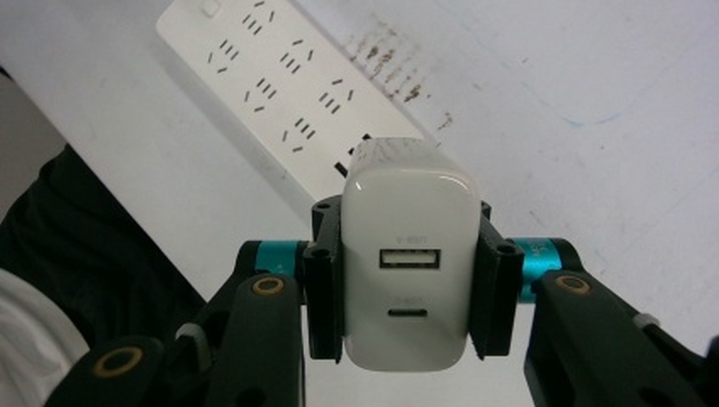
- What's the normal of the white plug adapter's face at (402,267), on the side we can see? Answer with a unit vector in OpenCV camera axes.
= [0.00, 0.27, -0.96]
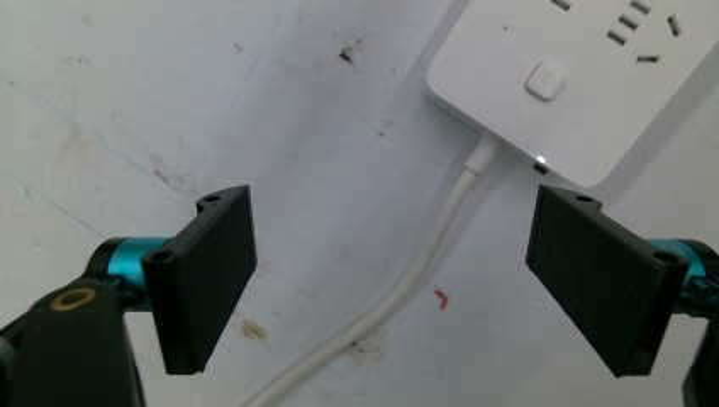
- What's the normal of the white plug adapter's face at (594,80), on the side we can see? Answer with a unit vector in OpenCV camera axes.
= [-0.16, 0.16, -0.98]
